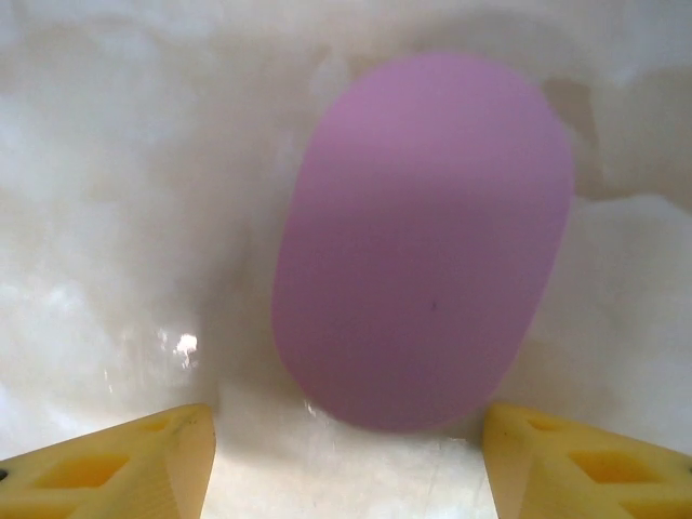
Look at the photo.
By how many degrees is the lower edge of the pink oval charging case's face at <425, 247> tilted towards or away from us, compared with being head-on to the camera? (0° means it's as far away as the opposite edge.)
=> Away from us by 10 deg.
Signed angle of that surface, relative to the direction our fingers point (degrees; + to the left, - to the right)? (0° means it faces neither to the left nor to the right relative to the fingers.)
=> 6
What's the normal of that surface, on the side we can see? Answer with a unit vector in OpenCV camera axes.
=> (-0.09, 0.20, -0.98)
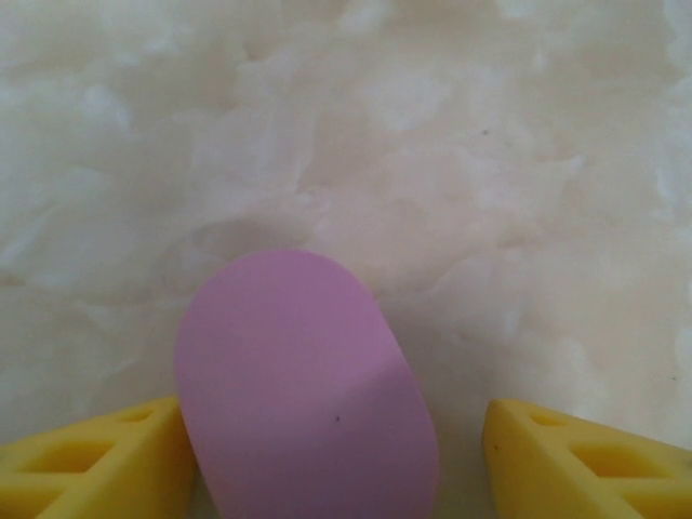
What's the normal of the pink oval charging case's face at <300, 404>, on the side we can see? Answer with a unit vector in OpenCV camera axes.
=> (0.02, -0.26, -0.96)
